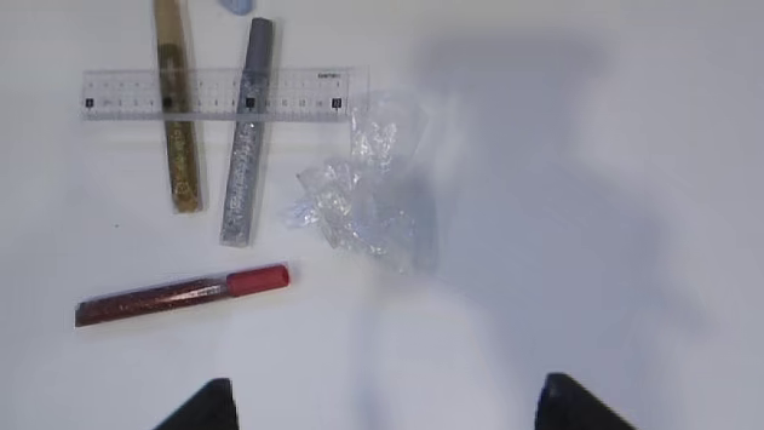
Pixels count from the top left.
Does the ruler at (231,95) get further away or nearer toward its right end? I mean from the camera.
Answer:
nearer
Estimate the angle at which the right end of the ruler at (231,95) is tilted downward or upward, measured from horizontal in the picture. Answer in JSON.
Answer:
{"direction": "none", "degrees": 0}
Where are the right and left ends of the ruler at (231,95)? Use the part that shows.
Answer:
(368,96) and (78,95)
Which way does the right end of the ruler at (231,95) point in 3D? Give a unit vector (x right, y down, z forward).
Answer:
x=0.98, y=0.03, z=-0.17
